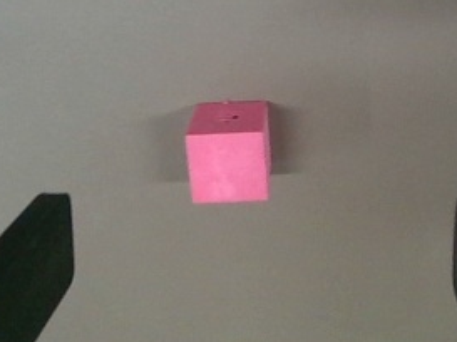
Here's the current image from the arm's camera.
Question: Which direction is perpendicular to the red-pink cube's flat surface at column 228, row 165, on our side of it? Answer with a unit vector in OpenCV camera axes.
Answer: x=-0.07, y=0.48, z=-0.88

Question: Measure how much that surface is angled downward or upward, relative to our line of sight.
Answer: 28 deg downward

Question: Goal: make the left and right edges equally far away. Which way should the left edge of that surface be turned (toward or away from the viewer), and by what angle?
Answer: Turn it 4 deg toward the viewer

